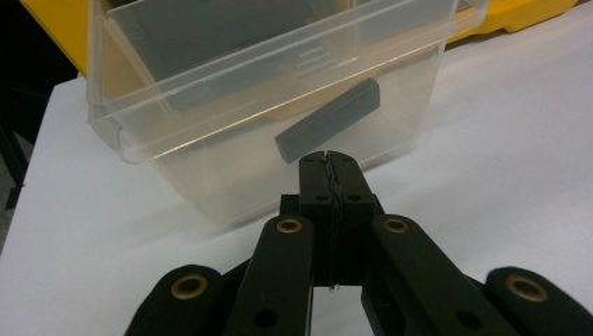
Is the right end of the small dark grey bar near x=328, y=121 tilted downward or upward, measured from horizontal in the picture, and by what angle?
upward by 32°
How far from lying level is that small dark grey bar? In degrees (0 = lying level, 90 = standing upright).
16°
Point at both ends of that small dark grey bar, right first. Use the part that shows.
x=380, y=89 and x=279, y=153
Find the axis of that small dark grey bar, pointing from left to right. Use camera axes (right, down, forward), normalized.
(0.84, -0.53, -0.11)
